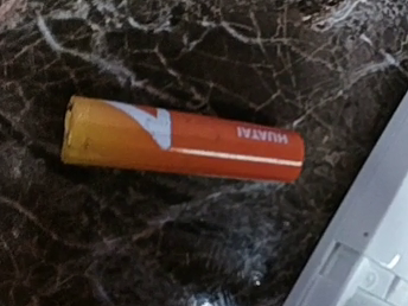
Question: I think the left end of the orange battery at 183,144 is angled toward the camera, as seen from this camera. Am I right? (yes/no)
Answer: Yes.

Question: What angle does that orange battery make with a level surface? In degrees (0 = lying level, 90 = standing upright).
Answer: 0°.

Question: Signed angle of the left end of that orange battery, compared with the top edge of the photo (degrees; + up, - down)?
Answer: 8

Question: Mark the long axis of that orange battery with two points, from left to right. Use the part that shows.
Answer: 64,127 and 302,161

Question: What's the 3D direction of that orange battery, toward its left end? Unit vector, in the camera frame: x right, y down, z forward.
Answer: [-0.93, -0.13, -0.34]

